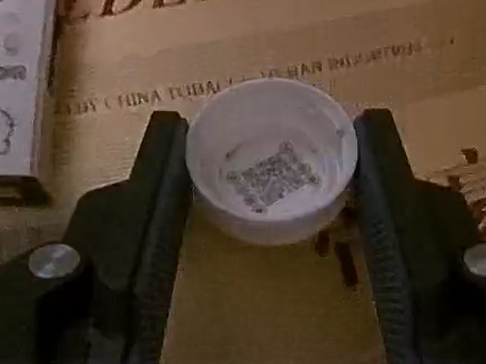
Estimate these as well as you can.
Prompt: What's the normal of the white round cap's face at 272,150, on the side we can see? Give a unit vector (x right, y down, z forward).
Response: (0.00, -0.17, -0.99)

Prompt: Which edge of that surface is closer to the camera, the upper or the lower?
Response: the lower edge

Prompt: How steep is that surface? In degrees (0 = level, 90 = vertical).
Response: 9°

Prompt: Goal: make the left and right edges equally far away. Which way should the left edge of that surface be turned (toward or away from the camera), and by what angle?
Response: turn it 2° away from the camera

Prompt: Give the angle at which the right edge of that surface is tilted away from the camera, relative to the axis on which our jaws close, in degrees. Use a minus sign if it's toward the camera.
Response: 2

